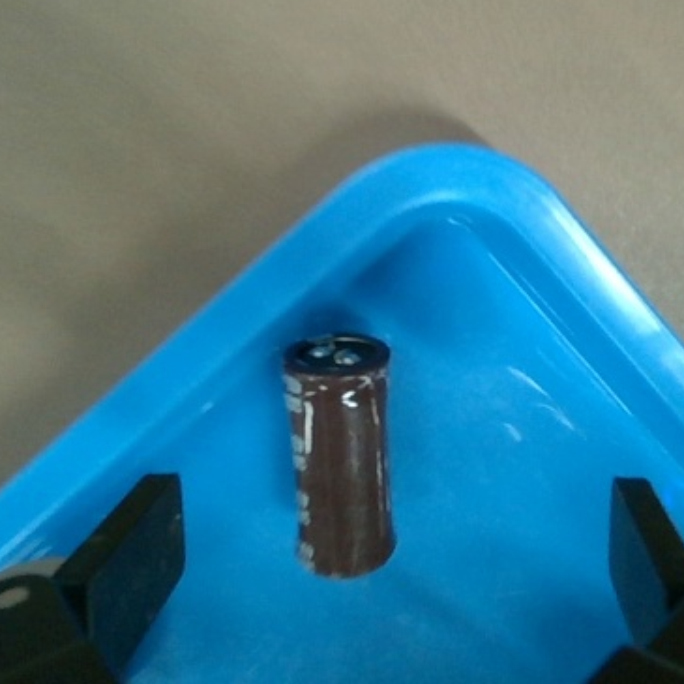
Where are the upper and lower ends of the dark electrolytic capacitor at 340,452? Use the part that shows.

332,334 and 348,579

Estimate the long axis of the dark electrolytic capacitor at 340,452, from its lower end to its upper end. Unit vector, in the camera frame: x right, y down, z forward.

(-0.06, -0.94, -0.33)

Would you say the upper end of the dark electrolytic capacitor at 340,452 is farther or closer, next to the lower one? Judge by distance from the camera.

closer

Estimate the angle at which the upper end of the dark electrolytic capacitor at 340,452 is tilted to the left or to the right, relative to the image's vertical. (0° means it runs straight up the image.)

4 degrees to the left

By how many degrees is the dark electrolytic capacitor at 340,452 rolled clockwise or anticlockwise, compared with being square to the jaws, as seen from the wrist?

1 degree anticlockwise

